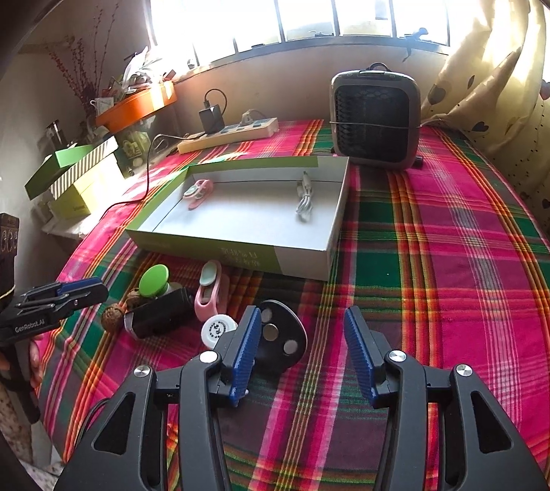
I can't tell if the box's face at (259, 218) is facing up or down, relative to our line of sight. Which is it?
Up.
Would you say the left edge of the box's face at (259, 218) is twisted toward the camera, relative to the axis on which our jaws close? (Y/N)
N
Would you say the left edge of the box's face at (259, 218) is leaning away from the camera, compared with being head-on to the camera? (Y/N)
Y
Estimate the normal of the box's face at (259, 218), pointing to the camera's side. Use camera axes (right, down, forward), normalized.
x=-0.22, y=-0.67, z=-0.71
